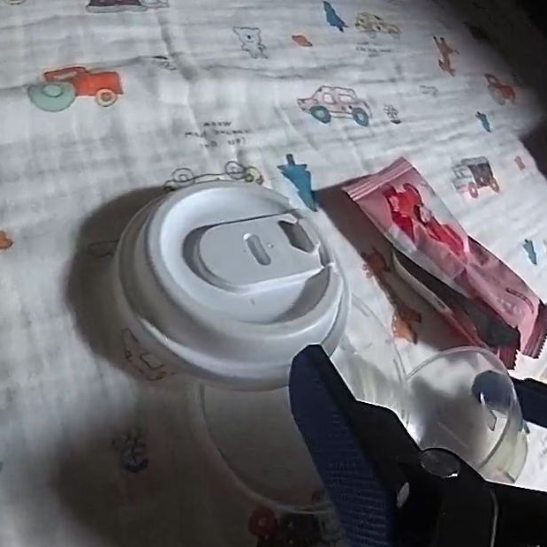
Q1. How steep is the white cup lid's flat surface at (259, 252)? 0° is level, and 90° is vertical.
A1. 15°.

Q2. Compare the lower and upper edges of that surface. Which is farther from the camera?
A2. Upper.

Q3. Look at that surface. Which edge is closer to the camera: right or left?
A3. Left.

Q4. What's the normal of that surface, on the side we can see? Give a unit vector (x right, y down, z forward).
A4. (0.28, -0.57, -0.77)

